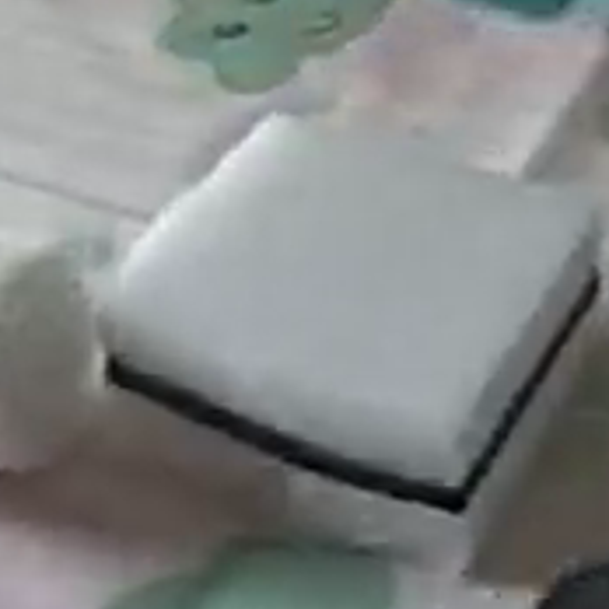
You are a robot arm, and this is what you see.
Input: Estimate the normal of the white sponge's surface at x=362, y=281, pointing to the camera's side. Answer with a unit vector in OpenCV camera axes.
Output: (-0.08, -0.75, -0.65)
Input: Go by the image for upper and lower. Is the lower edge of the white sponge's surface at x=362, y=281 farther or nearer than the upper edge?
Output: Nearer
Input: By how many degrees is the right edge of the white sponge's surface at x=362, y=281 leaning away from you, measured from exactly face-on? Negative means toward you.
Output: -6
